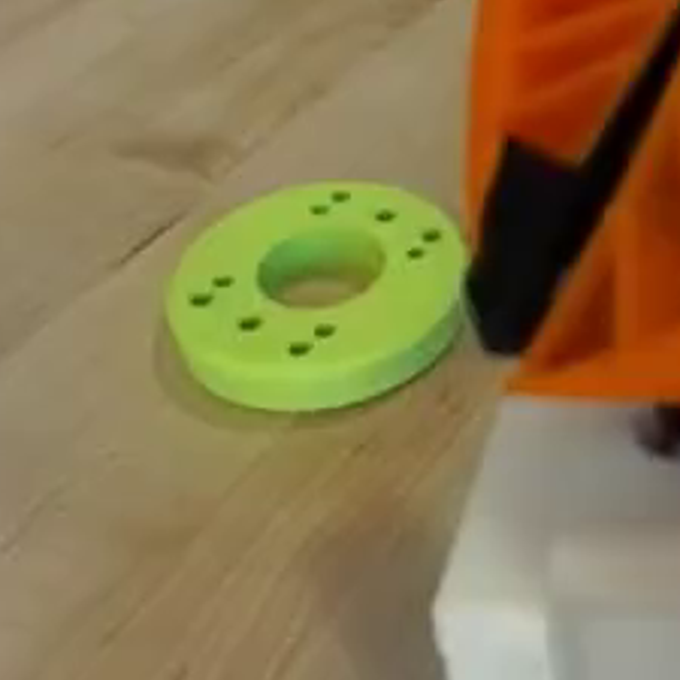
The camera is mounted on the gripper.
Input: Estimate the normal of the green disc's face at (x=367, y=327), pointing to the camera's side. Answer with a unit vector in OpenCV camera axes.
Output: (-0.15, -0.68, -0.72)
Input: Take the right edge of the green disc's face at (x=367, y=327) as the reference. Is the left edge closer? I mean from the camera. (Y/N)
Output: N
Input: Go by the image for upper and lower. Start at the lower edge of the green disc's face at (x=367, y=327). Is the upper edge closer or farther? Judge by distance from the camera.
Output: farther
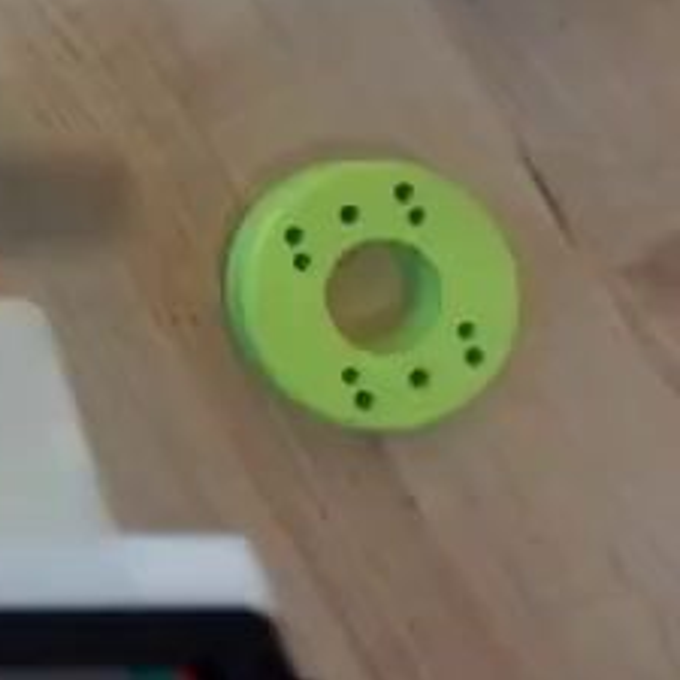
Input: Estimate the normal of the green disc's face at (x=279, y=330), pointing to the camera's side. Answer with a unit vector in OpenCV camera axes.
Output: (0.44, 0.14, -0.88)
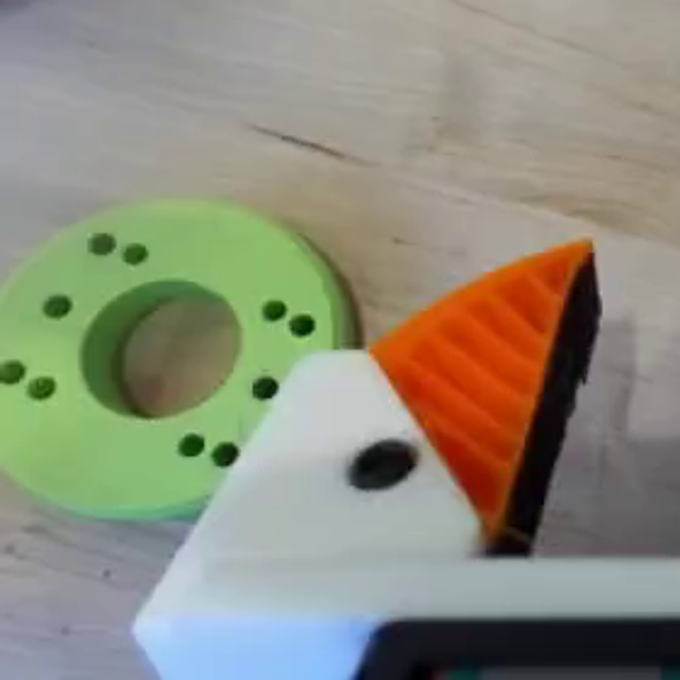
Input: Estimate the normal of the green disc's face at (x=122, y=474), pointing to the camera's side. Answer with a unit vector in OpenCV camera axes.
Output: (-0.21, -0.19, -0.96)
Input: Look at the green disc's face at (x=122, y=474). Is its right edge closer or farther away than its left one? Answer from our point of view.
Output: closer
